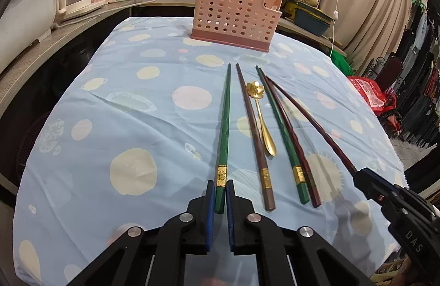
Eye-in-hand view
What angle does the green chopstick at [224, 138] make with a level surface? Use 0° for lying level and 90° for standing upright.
4 degrees

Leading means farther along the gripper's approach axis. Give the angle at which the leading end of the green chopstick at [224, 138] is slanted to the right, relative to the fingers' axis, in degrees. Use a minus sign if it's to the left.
5

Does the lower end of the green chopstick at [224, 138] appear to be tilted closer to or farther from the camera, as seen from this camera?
closer to the camera

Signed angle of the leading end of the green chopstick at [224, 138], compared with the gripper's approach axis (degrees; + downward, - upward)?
-34

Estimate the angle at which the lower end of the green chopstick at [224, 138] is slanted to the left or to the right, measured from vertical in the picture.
to the left by 4 degrees

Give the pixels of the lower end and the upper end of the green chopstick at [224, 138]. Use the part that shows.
[218, 213] and [229, 63]

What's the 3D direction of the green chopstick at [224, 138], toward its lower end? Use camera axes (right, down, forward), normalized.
(-0.07, 0.76, -0.65)

